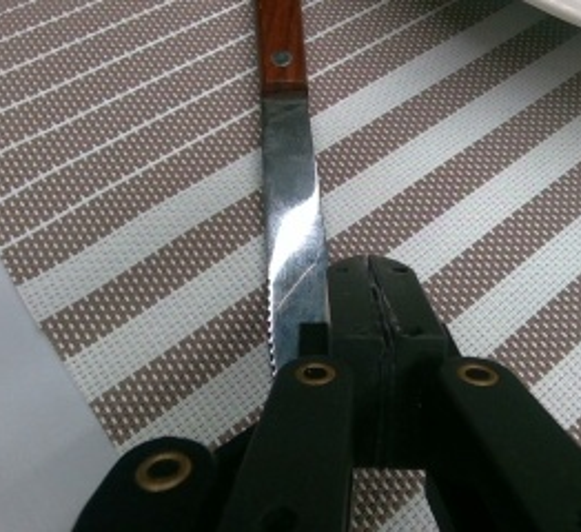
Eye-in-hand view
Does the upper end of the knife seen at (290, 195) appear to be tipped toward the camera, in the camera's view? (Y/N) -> N
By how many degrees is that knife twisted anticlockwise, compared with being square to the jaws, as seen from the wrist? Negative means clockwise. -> 6
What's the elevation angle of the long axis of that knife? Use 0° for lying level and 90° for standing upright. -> 1 deg
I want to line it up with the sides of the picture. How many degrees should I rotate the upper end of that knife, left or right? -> turn it 3 deg right
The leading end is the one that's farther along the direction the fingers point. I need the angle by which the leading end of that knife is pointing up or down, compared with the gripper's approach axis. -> 52 deg up
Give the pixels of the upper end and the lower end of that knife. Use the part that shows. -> (279, 0) and (300, 369)
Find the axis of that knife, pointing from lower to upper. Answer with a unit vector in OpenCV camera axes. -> [-0.05, -0.93, 0.36]
